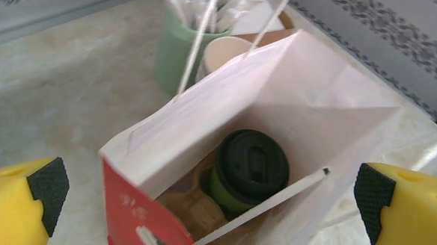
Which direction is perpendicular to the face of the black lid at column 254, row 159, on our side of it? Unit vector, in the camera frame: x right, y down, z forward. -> x=0.20, y=-0.51, z=-0.84
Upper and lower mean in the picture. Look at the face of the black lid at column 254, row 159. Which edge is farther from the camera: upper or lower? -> upper
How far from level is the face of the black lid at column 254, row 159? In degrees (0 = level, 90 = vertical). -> 4°
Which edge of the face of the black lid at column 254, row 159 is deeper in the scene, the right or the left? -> right
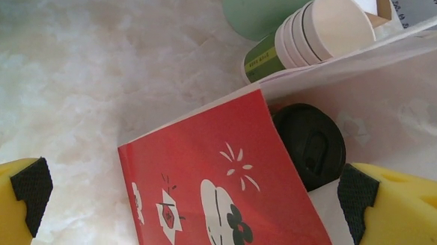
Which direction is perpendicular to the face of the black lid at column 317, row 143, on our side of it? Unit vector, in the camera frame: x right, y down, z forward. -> x=0.45, y=-0.20, z=-0.87
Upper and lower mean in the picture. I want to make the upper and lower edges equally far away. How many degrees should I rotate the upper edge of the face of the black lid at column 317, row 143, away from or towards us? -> turn it towards us by 13°
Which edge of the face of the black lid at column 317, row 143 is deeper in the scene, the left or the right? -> right
